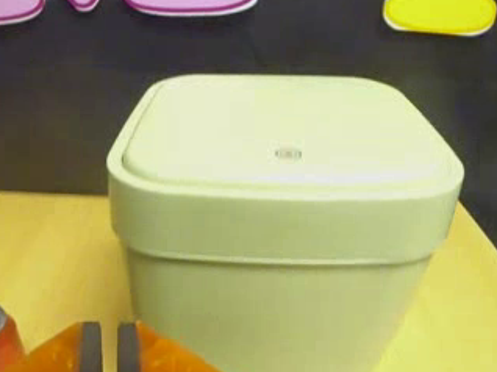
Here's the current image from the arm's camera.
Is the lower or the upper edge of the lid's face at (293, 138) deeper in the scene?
the upper edge
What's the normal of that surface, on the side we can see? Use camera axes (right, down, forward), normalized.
[0.04, -0.85, -0.52]
